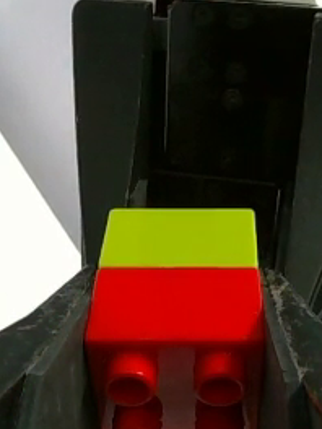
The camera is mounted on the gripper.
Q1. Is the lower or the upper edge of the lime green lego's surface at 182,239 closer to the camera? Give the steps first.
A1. Normal (right, down, forward): (-0.07, -0.78, -0.62)
Result: Lower

